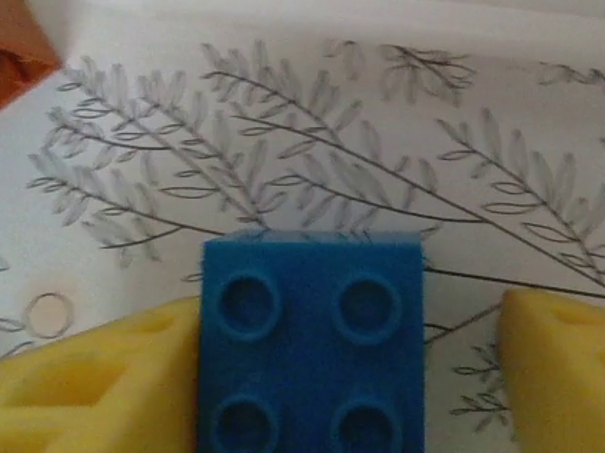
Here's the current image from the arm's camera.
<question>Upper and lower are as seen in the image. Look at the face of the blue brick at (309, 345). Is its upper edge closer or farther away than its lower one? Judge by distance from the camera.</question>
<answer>Closer</answer>
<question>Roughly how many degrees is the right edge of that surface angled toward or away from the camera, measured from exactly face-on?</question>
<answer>Toward the camera by 7°</answer>
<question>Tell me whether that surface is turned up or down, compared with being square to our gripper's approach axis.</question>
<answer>Up</answer>
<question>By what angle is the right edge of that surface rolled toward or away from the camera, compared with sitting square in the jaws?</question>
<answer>Toward the camera by 2°</answer>
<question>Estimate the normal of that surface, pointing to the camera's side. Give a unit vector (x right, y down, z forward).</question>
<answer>(-0.14, 0.08, -0.99)</answer>
